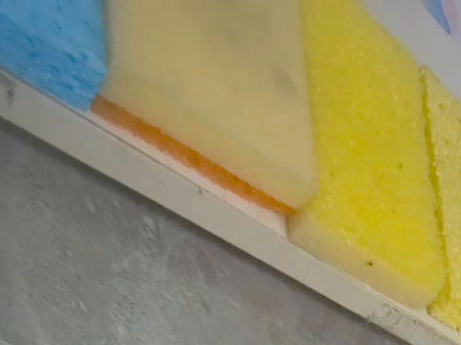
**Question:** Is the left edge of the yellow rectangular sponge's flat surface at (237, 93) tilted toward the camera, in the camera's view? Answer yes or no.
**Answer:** yes

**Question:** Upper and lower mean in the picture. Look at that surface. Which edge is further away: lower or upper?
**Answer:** the upper edge

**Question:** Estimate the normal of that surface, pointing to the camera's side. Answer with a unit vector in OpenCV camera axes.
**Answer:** x=0.54, y=-0.54, z=-0.64

